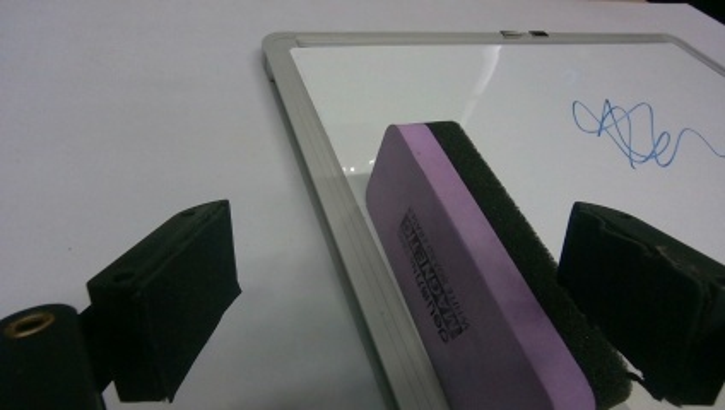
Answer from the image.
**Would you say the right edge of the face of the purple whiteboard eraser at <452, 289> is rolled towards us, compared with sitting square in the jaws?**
Yes.

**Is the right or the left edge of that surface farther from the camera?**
Left.

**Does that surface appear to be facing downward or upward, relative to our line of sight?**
Down.

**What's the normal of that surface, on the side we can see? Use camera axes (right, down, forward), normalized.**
(-0.91, 0.09, -0.41)

